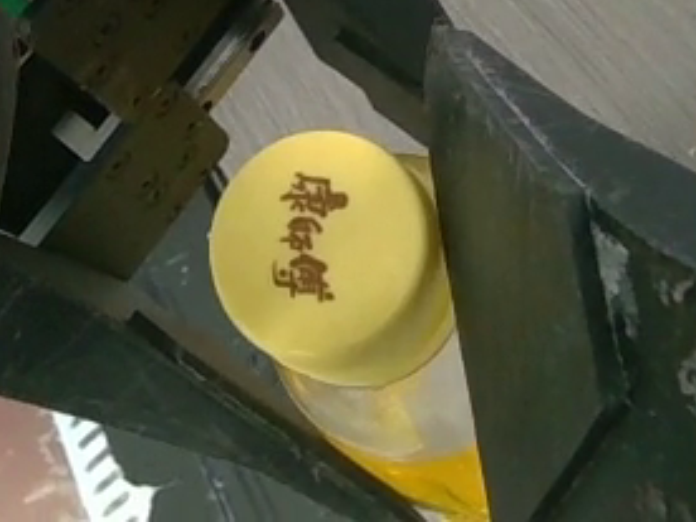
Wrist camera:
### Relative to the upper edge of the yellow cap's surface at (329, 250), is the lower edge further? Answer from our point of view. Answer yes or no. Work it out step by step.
Normal (right, down, forward): x=-0.28, y=-0.19, z=-0.94
Result: No.

